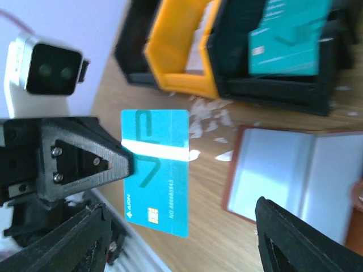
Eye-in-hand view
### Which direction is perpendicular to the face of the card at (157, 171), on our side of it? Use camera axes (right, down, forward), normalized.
(-0.46, 0.10, -0.88)

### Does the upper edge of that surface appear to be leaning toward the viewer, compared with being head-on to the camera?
yes

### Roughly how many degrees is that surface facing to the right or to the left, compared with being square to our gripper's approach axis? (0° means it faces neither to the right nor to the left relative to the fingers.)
to the left by 28 degrees

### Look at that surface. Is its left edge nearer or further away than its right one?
further away

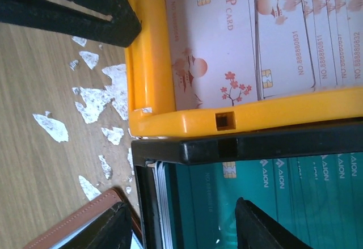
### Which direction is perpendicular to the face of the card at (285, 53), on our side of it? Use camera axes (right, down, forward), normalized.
(-0.16, 0.00, -0.99)

